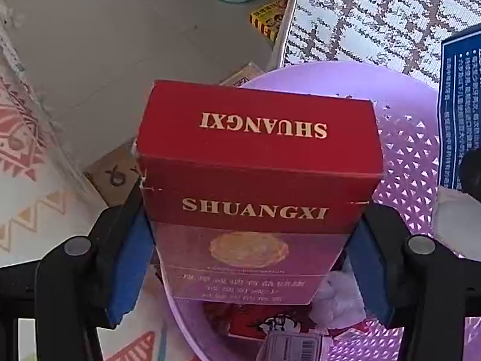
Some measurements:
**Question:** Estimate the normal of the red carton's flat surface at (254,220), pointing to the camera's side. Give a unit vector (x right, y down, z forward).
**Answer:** x=-0.05, y=0.80, z=-0.59

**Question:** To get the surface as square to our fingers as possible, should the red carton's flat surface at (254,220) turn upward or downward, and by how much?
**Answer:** Turn it upward by 22°.

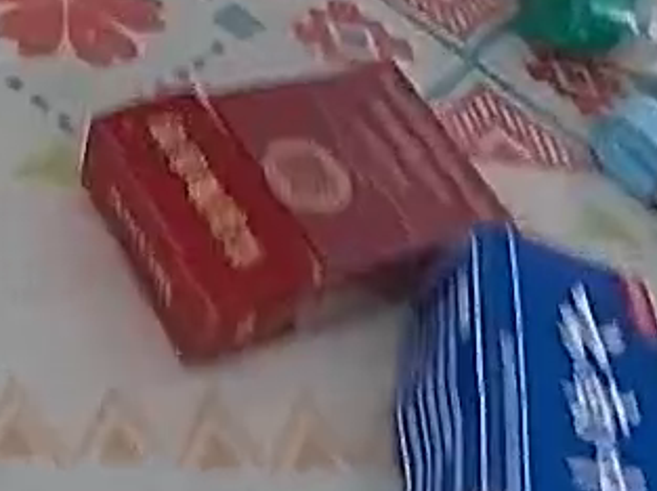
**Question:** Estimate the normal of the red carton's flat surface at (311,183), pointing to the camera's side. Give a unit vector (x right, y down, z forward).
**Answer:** x=0.41, y=-0.61, z=-0.68

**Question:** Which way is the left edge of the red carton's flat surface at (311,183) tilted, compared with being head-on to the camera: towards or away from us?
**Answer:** Towards us.

